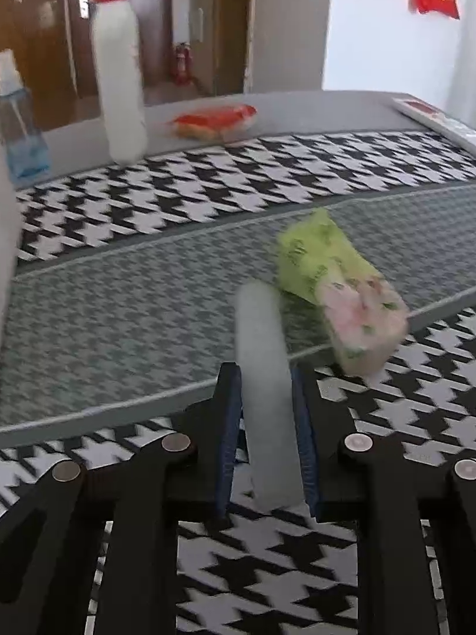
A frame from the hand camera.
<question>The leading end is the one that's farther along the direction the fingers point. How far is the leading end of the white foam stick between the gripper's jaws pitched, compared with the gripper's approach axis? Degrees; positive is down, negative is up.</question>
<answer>-39</answer>
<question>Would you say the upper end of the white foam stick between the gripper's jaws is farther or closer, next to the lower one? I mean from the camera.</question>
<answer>farther</answer>
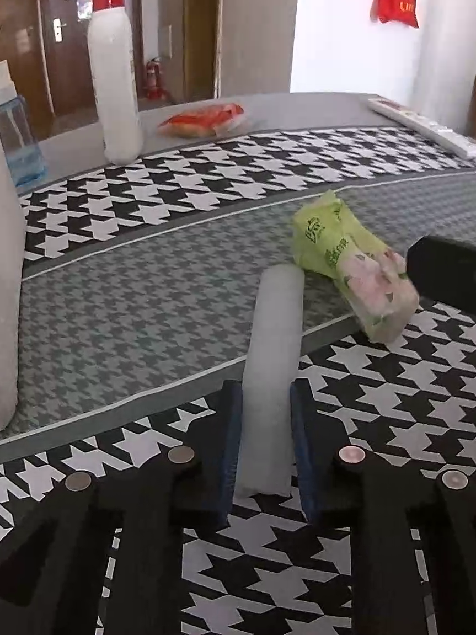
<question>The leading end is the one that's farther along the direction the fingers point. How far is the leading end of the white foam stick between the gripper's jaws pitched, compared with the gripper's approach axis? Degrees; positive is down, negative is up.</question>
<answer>-37</answer>
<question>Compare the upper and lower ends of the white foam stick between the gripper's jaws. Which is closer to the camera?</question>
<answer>the lower end</answer>
